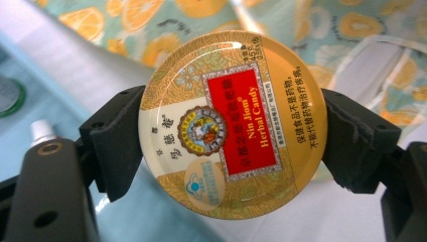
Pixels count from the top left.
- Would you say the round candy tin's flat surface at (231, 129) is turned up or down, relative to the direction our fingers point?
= up
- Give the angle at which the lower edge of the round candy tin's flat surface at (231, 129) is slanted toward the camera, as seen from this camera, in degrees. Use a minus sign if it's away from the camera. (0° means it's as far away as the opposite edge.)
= 0
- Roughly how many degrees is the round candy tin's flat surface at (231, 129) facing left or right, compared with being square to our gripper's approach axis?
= left by 1°
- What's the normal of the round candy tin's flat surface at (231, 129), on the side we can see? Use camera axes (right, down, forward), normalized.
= x=-0.01, y=-0.04, z=-1.00
